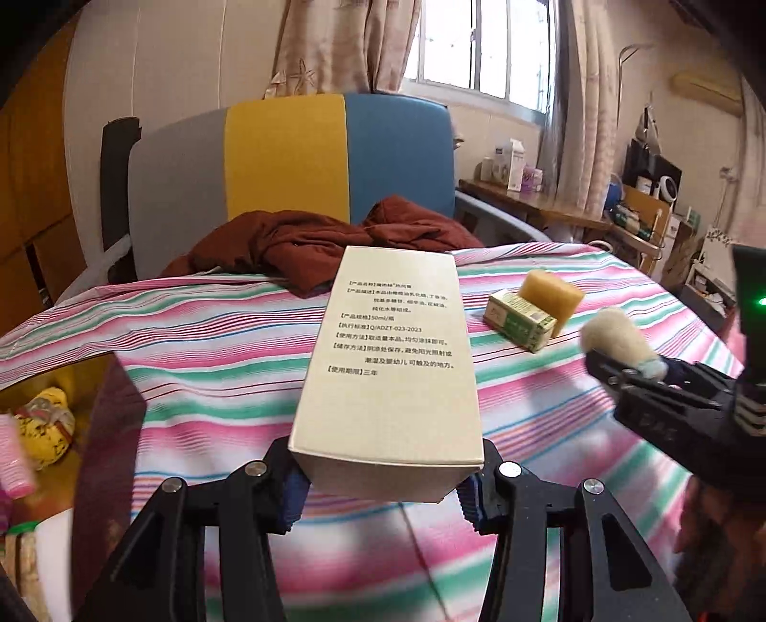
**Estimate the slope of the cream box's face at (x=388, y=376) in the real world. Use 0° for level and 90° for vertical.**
15°

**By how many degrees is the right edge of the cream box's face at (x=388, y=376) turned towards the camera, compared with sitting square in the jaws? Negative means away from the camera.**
-3

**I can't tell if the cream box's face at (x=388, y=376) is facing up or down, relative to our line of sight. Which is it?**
up

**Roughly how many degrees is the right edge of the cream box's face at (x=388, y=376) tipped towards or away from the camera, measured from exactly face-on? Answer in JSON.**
{"direction": "away", "degrees": 6}

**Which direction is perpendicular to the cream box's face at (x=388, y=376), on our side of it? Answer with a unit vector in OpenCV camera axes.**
x=0.08, y=-0.69, z=-0.72

